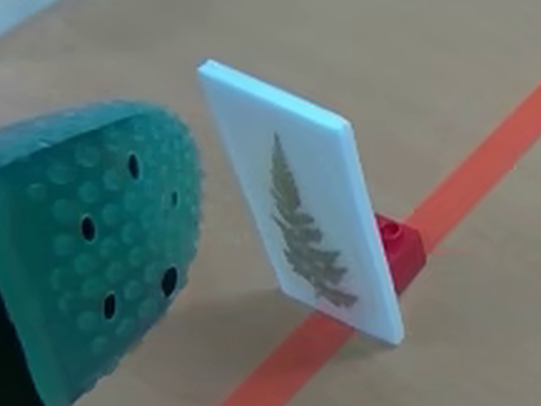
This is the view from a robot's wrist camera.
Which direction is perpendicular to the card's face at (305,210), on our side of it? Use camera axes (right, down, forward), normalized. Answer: [-0.63, 0.64, -0.44]
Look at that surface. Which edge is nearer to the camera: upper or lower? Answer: the upper edge
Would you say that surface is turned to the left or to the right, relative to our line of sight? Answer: to the left
